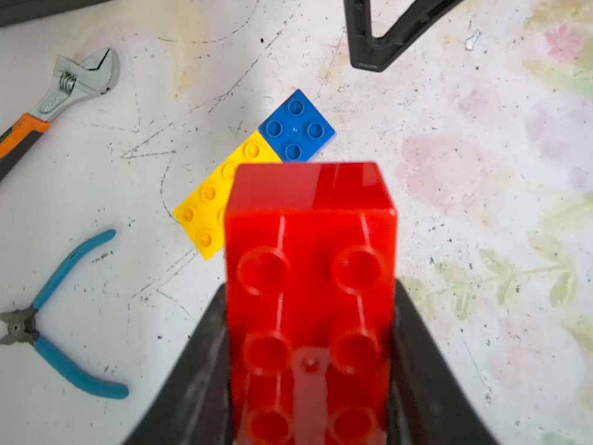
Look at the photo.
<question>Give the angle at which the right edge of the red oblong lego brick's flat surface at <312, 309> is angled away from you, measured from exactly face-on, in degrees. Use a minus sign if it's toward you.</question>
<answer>-3</answer>
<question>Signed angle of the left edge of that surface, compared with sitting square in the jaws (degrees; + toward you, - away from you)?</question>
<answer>-3</answer>
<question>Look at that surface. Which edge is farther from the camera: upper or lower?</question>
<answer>lower</answer>
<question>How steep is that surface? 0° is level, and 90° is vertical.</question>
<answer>18°</answer>
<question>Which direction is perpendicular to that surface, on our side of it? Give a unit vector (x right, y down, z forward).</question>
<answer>x=-0.08, y=0.44, z=-0.89</answer>
